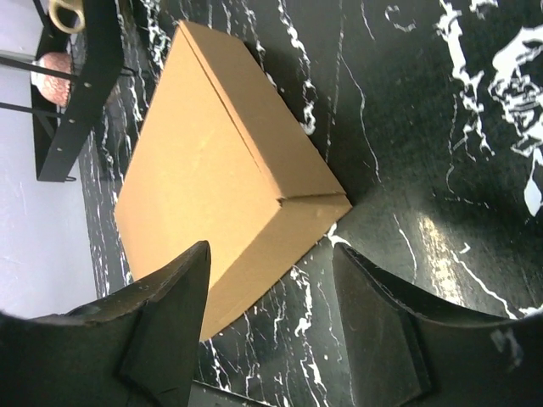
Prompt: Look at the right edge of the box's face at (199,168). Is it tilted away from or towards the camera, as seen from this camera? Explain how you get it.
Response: Normal (right, down, forward): [-0.75, 0.06, -0.66]
Result: Towards the camera.

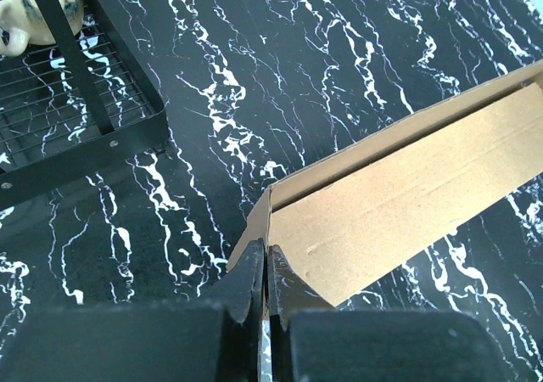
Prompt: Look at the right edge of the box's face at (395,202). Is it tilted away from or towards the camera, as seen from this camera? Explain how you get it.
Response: Normal (right, down, forward): [0.20, -0.37, -0.91]
Result: Away from the camera.

